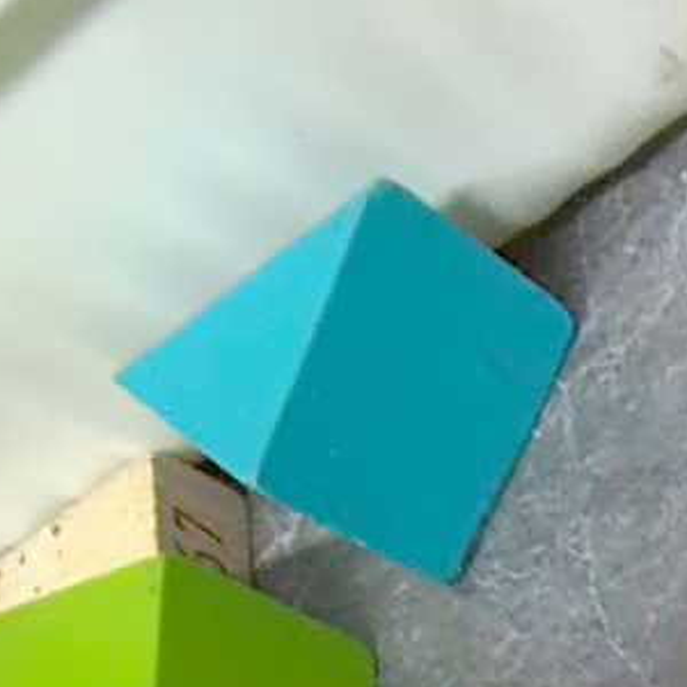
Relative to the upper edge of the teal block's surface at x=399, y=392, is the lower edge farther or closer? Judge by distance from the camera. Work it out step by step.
Normal (right, down, forward): [0.38, 0.25, -0.89]
Result: farther
